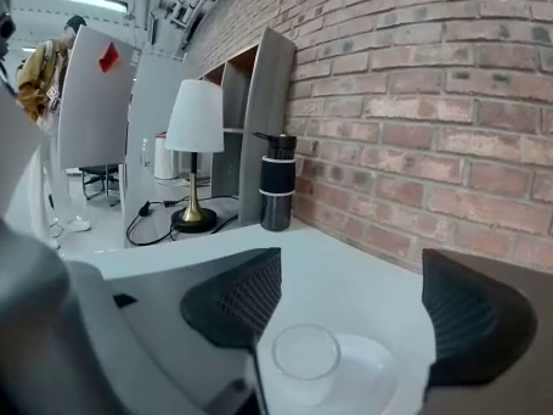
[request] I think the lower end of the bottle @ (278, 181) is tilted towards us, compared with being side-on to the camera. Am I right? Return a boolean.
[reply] false
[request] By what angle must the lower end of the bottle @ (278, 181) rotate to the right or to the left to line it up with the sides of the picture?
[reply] turn it right by 5 degrees
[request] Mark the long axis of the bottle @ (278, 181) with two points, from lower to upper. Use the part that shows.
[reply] (274, 230) and (283, 134)
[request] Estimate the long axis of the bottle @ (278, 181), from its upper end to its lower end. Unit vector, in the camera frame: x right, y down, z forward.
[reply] (-0.06, 0.94, 0.33)
